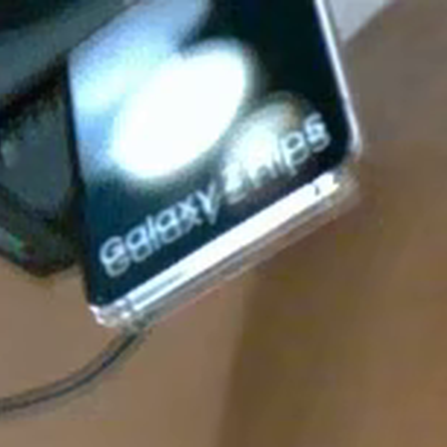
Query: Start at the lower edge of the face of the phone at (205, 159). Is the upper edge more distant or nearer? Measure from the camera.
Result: More distant.
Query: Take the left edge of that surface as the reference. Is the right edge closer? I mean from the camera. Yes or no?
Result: Yes.
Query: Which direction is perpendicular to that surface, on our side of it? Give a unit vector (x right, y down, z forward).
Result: x=-0.64, y=-0.45, z=-0.63
